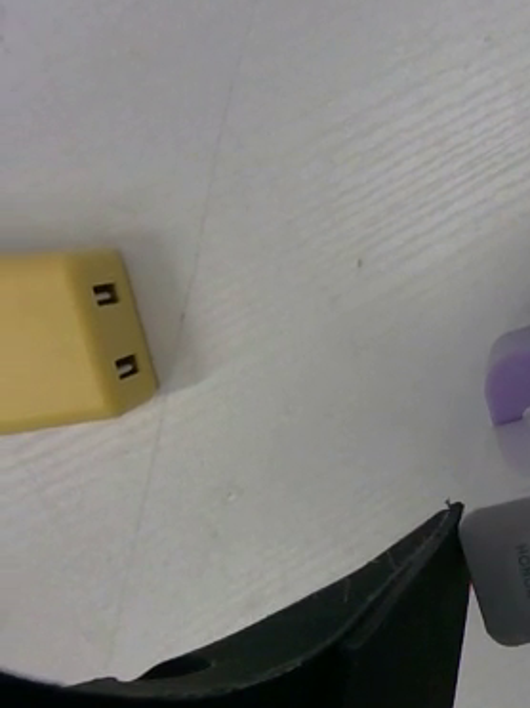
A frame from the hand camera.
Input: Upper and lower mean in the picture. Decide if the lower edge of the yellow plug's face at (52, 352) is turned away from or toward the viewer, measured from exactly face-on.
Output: Away from the viewer.
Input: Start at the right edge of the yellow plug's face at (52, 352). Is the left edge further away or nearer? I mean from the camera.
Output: Further away.
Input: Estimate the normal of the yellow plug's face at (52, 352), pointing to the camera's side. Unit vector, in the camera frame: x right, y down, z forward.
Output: x=-0.22, y=0.18, z=-0.96
